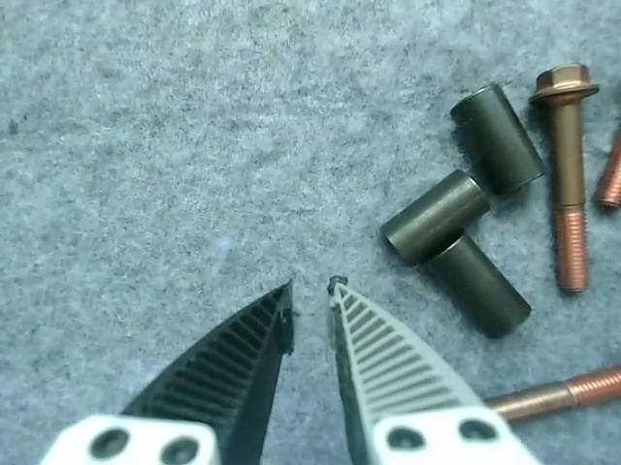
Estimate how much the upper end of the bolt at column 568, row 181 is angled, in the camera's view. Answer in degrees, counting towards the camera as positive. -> 1
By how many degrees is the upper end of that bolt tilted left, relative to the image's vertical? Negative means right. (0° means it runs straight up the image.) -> 4
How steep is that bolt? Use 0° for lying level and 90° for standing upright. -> 6 degrees
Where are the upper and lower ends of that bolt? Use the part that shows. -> column 560, row 66 and column 575, row 292
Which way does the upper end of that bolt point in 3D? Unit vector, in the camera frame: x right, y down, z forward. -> (-0.11, -0.99, -0.07)
